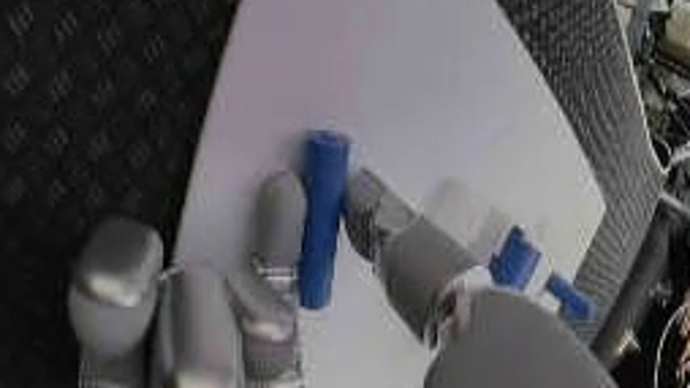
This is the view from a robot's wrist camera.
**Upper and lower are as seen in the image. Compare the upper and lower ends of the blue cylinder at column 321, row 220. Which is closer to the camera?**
Upper.

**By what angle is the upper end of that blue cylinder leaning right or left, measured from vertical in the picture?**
5° right.

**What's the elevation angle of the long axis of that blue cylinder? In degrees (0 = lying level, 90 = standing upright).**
2°.

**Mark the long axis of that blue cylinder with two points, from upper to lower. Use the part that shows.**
column 330, row 131 and column 314, row 308

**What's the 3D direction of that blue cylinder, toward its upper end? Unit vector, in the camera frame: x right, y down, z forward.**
(0.13, -0.92, -0.37)

